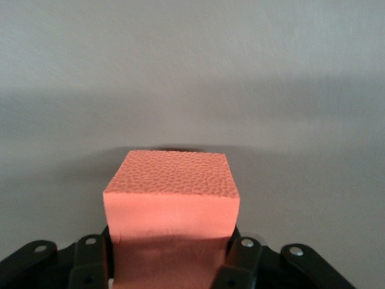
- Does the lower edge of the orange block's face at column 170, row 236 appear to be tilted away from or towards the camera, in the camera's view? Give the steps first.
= Normal (right, down, forward): (0.04, 0.36, -0.93)
Result: away
